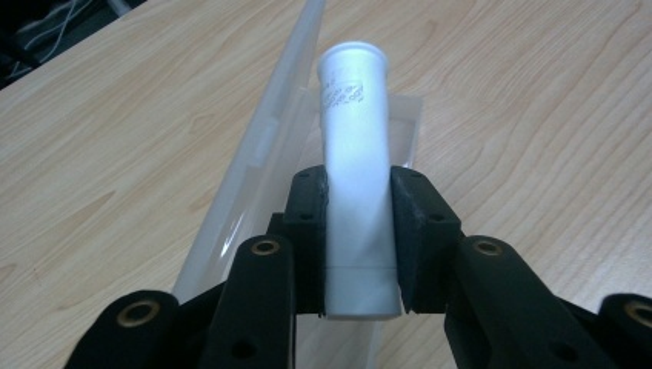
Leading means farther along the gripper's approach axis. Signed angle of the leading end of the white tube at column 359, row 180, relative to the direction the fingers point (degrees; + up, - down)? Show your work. Ends: upper column 354, row 41; lower column 363, row 318
Axis, lower to upper (right, down, forward): [0.00, -0.95, 0.30]
Fingers: [0.00, -0.30, 0.95]
Result: 55
